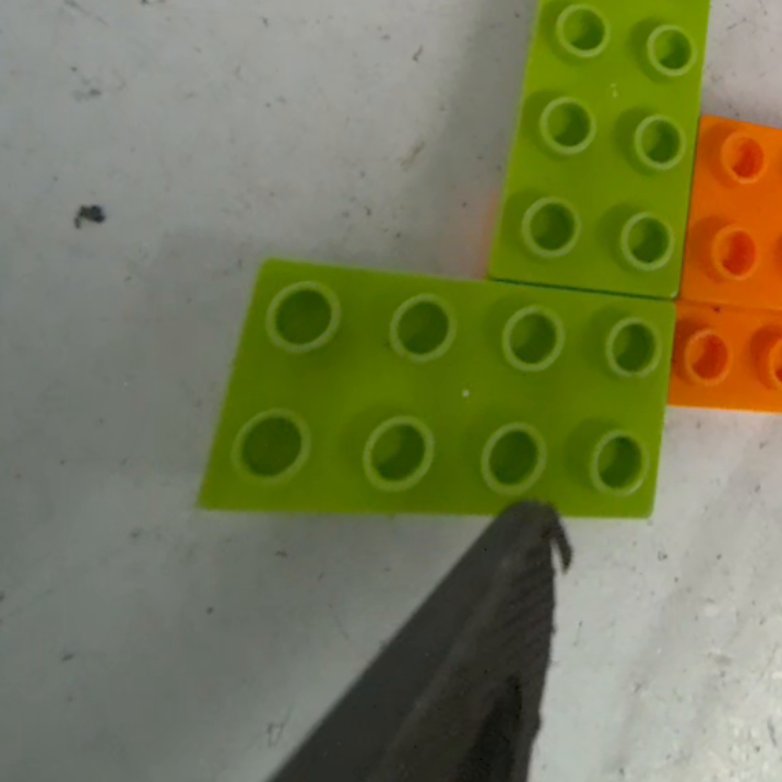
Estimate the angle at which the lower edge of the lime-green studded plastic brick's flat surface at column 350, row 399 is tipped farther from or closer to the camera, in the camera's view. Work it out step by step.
Normal (right, down, forward): [0.08, 0.04, -1.00]
Result: Farther by 3°.
